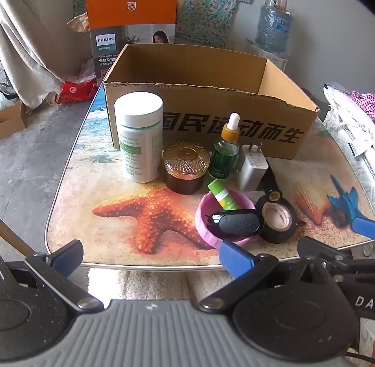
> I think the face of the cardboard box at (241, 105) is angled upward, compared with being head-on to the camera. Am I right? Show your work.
Normal (right, down, forward): [0.06, 0.80, -0.59]
Result: No
